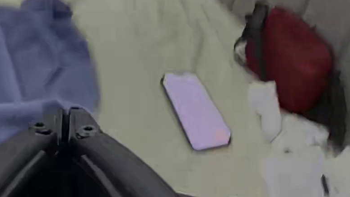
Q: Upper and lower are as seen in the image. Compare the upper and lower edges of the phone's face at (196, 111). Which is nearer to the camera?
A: The lower edge.
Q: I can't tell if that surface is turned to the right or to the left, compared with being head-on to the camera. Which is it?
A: To the right.
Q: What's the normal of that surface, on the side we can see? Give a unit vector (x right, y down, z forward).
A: (0.36, -0.69, -0.63)
